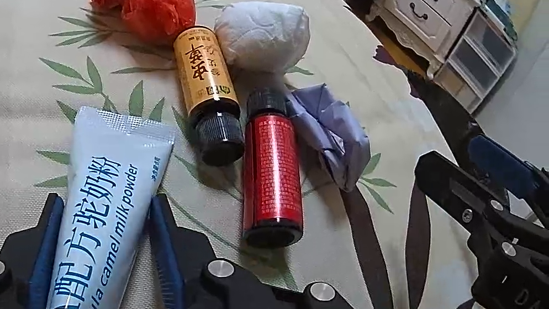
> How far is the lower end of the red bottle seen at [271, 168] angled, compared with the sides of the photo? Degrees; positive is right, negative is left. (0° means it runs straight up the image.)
3
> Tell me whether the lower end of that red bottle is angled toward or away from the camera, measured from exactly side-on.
Toward the camera
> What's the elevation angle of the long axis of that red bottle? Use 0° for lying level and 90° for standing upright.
0°
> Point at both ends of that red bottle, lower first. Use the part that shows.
[273, 247] and [264, 88]
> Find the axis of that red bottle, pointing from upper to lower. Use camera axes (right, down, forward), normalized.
(0.07, 0.82, -0.57)
